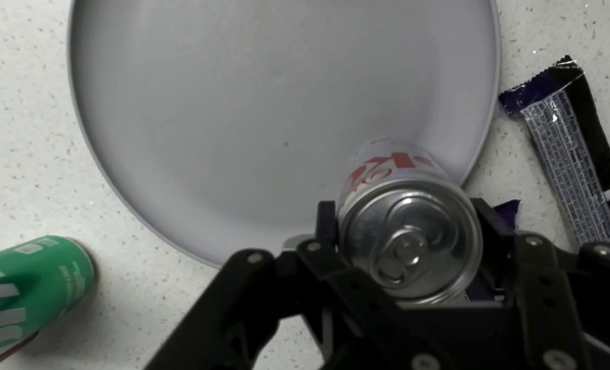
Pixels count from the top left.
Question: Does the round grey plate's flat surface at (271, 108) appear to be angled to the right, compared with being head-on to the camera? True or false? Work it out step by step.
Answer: Normal (right, down, forward): x=-0.15, y=0.16, z=-0.98
Result: false

